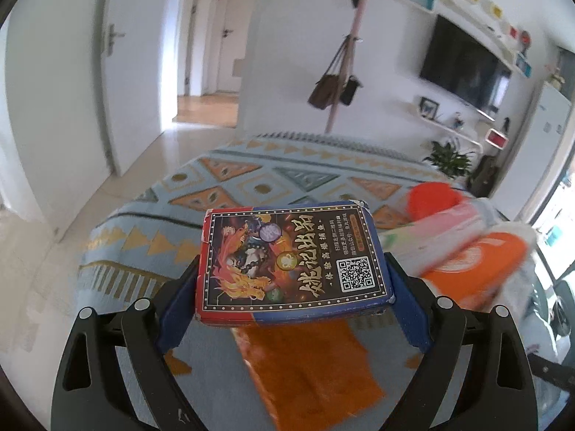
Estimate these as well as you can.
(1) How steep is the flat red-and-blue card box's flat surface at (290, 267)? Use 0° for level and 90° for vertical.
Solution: 15 degrees.
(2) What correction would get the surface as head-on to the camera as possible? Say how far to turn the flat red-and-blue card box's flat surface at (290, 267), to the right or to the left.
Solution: Turn it to the right by 1 degree.
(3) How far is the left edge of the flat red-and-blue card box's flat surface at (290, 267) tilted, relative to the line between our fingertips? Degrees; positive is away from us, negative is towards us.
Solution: 0
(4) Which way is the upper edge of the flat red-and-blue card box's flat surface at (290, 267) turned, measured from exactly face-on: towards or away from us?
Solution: Away from us.
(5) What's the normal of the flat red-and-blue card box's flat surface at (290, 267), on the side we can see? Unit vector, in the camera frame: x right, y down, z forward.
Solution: [-0.02, -0.55, -0.84]
